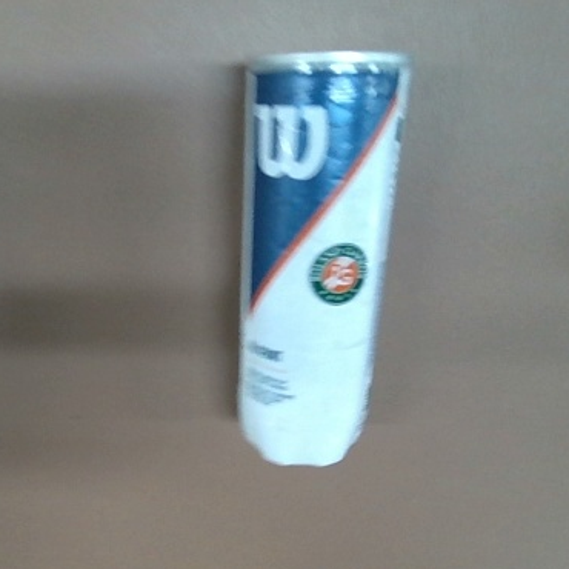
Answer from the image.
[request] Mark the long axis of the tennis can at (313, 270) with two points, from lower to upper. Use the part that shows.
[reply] (296, 465) and (331, 53)
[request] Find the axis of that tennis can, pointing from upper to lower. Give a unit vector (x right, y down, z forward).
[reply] x=-0.05, y=0.95, z=0.32
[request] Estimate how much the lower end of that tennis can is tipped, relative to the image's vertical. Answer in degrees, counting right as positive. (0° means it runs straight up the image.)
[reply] -5
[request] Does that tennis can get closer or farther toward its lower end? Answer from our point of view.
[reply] Farther
